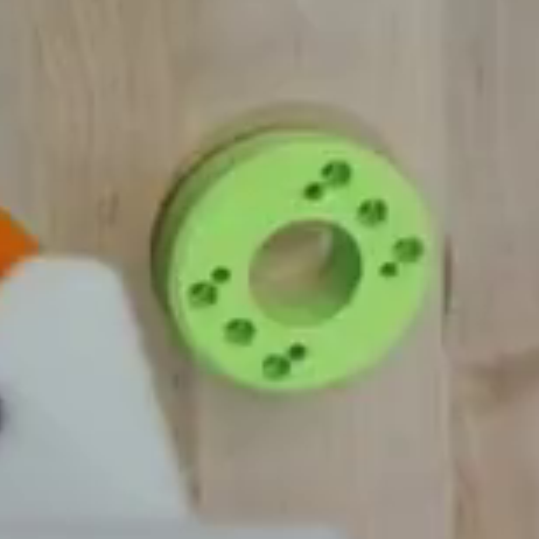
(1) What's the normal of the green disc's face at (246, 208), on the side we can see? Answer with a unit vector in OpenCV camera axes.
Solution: x=0.39, y=0.37, z=-0.84
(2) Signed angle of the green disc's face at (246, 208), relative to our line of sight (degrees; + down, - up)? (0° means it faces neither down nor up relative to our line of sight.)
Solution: 21
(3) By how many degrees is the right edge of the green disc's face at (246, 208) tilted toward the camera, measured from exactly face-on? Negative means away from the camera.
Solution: -24
